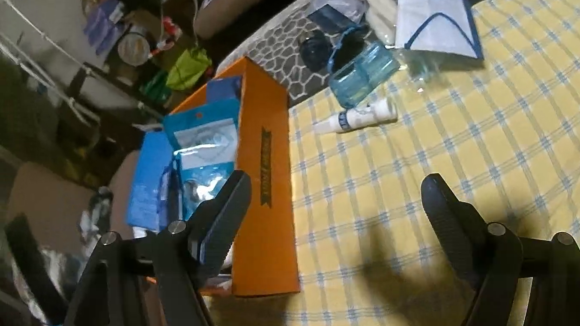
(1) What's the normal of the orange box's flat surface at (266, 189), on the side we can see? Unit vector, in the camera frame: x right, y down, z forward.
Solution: x=0.79, y=-0.28, z=-0.54
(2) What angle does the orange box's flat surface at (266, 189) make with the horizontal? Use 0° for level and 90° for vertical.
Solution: 89 degrees
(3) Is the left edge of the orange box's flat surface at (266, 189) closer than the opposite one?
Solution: yes
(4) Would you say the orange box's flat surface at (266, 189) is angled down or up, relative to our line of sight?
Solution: up
